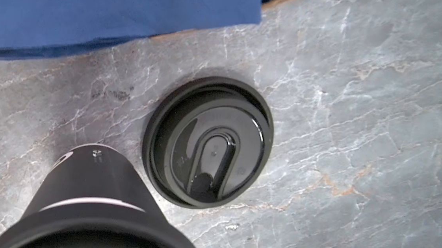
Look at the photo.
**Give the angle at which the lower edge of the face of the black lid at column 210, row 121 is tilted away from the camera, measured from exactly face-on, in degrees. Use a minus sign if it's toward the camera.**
14

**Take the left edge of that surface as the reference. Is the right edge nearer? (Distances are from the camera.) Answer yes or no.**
No

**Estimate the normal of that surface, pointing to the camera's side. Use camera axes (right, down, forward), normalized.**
[0.43, 0.24, -0.87]

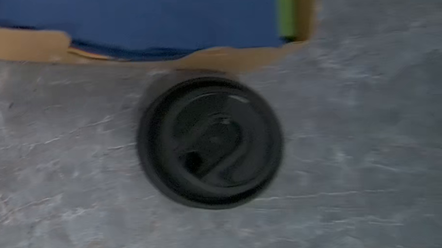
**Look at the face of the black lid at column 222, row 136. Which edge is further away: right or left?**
Right

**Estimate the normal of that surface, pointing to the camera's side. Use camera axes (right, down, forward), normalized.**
[0.37, -0.15, -0.91]

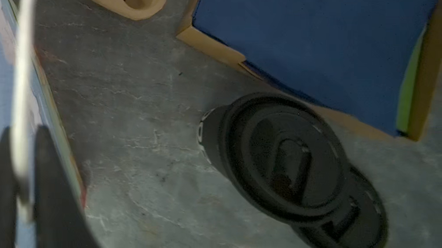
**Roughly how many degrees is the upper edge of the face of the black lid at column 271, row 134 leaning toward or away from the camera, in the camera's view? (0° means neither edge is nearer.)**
Toward by 2 deg

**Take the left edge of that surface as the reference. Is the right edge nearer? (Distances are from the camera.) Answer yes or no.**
No

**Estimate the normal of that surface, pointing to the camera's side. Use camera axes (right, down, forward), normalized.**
[0.36, 0.03, -0.93]

